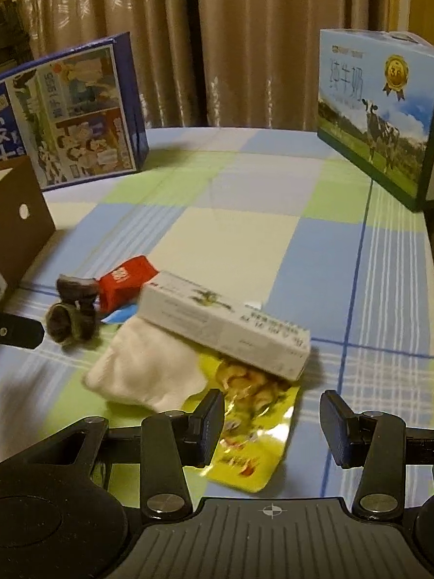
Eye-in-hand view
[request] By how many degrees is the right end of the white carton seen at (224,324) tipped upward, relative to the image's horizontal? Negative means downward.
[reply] -23
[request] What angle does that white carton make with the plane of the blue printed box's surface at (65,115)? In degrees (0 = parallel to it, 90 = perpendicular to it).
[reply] 21°.
